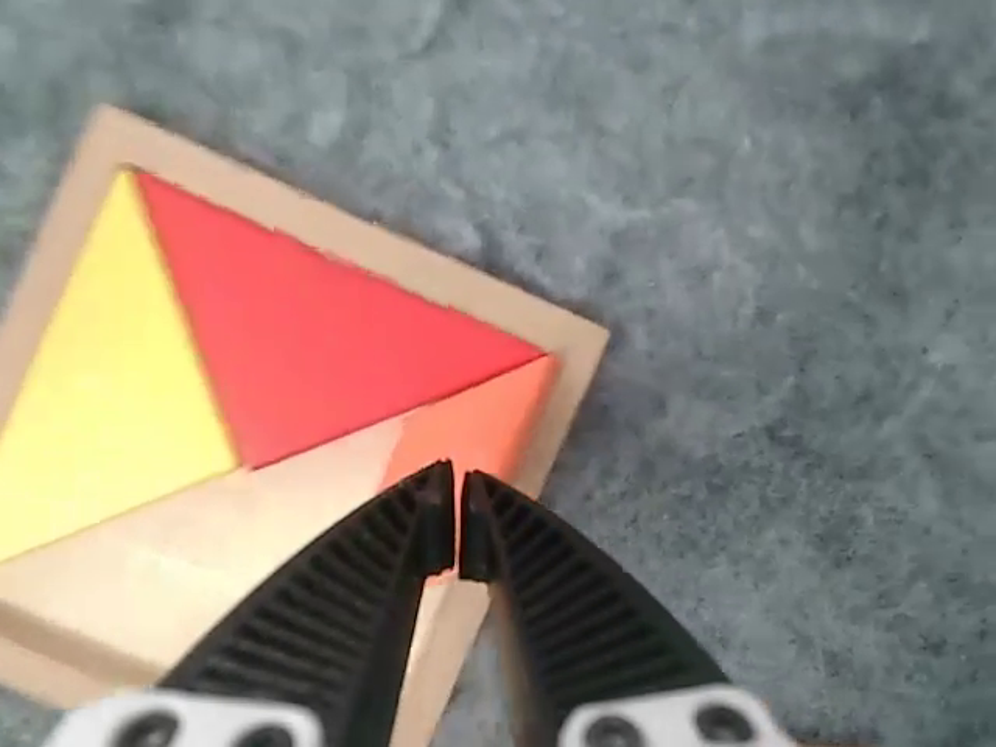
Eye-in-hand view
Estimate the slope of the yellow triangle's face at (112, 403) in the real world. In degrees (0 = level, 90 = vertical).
1°
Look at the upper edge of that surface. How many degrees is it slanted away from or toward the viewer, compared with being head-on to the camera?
5° toward the viewer
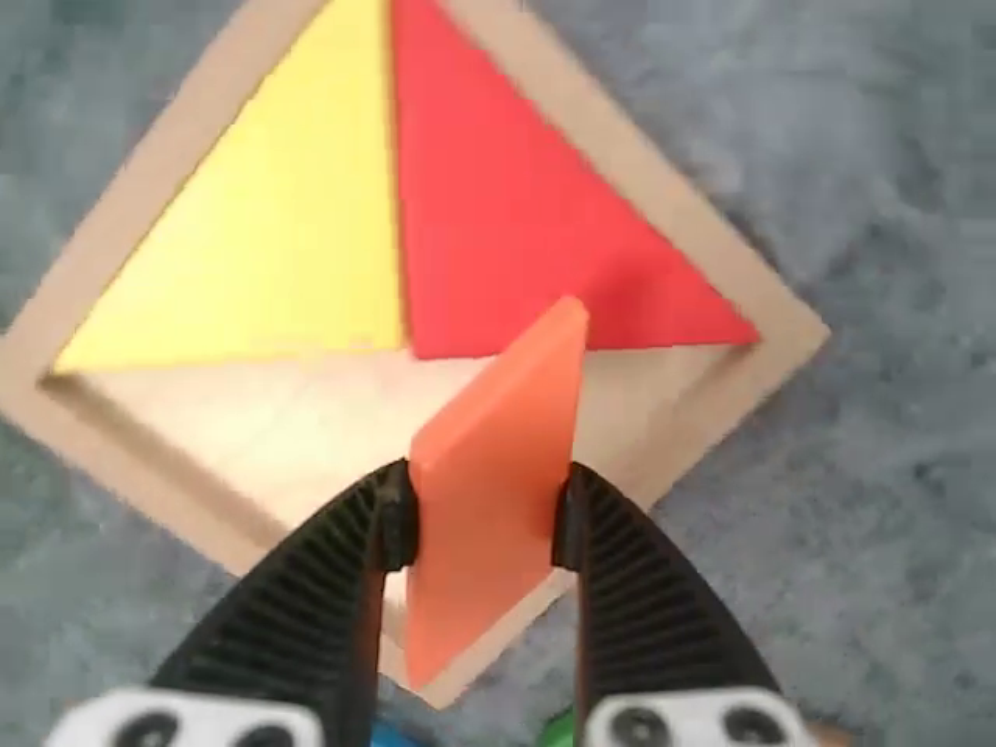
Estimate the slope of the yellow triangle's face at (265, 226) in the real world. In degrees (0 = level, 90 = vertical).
1°
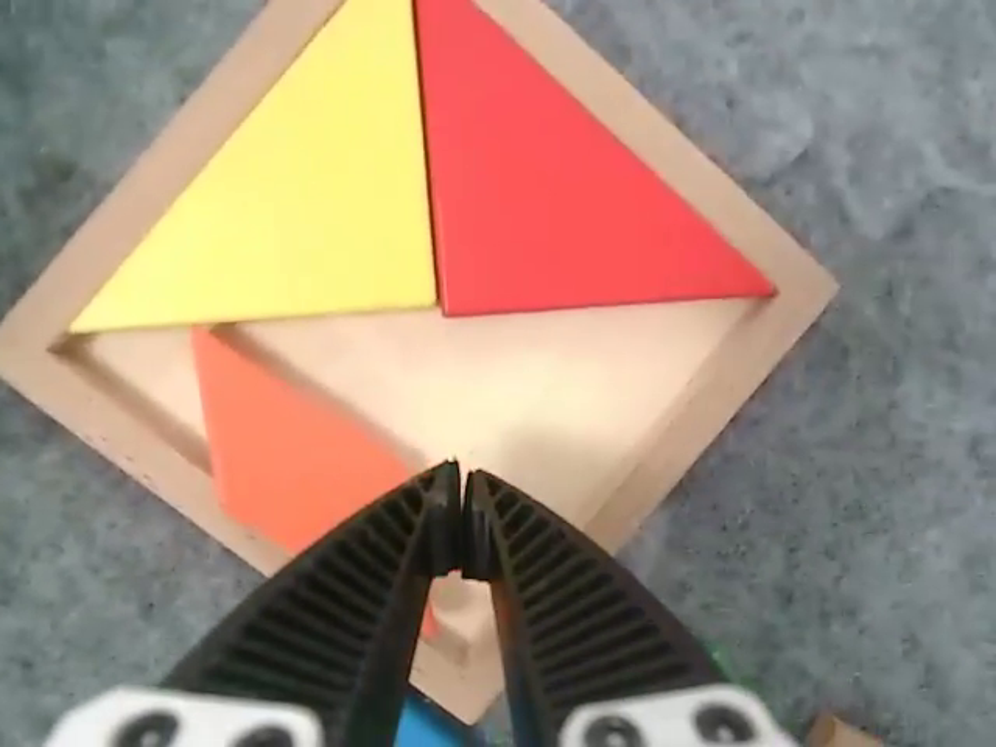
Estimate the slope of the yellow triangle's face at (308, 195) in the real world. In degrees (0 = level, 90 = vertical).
0°
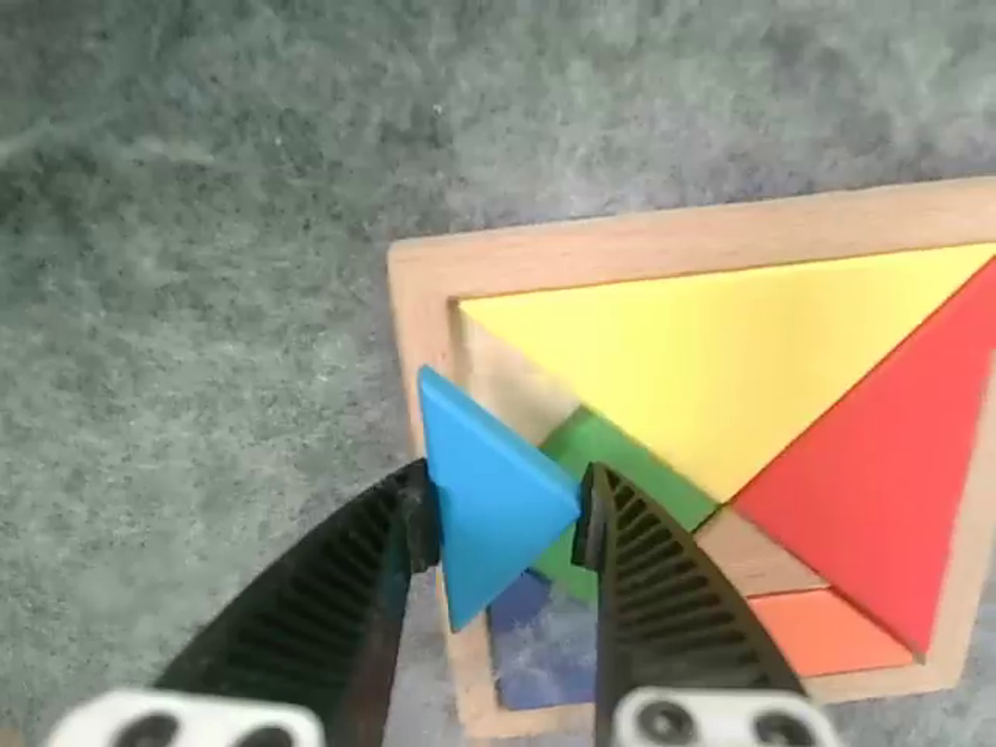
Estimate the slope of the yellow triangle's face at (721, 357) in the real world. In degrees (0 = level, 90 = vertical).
1°
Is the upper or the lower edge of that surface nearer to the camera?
the upper edge
